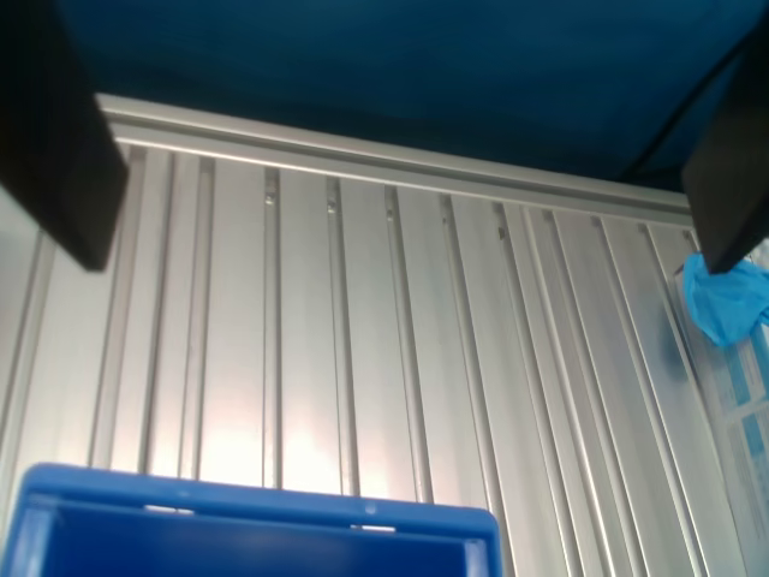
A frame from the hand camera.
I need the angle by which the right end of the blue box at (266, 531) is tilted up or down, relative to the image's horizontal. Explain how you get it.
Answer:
Ends: right (501, 541); left (10, 520)
Result: down by 3 deg
